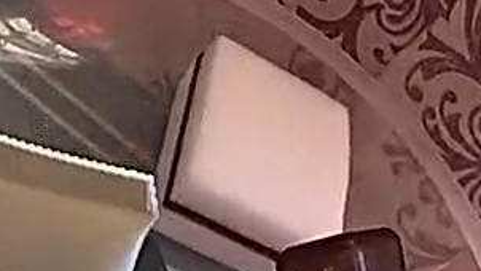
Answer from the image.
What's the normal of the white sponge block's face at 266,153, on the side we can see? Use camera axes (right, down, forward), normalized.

(0.51, -0.44, -0.74)

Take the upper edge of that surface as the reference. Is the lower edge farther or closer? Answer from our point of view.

closer

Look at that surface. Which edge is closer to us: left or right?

left

